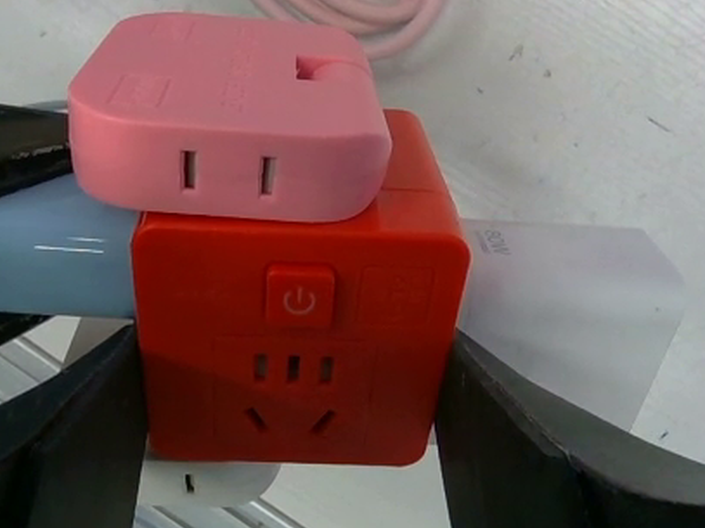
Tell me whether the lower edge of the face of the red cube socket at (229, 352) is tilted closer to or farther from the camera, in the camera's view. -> farther
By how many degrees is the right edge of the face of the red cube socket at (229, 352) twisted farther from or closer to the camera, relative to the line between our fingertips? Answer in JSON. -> {"direction": "farther", "degrees": 1}
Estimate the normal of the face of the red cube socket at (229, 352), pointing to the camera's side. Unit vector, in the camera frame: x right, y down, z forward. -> [0.09, 0.57, -0.82]
